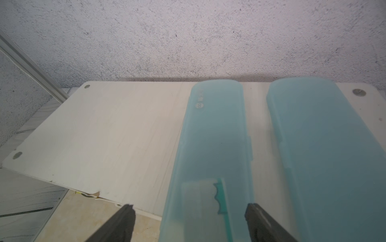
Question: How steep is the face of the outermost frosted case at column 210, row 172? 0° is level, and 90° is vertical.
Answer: 2°

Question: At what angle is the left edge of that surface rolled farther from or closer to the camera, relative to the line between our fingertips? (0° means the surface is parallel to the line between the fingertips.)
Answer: 11° farther

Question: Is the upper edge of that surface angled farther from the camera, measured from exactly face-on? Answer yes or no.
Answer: yes

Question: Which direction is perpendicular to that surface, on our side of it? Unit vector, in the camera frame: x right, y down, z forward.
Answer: [-0.17, -0.64, -0.75]

